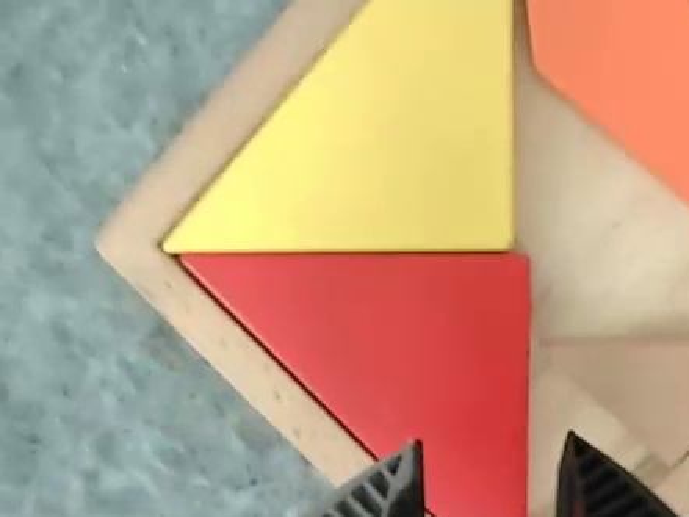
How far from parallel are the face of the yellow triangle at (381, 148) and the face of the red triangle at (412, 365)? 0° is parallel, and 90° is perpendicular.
3 degrees
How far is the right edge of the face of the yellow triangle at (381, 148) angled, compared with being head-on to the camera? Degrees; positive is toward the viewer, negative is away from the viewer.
12
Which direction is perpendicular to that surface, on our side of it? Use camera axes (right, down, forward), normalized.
(-0.26, 0.07, -0.96)
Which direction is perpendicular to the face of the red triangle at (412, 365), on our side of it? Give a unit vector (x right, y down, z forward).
(-0.25, 0.13, -0.96)
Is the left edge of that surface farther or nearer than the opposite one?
farther
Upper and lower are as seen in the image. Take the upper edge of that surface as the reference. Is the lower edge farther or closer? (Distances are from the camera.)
farther
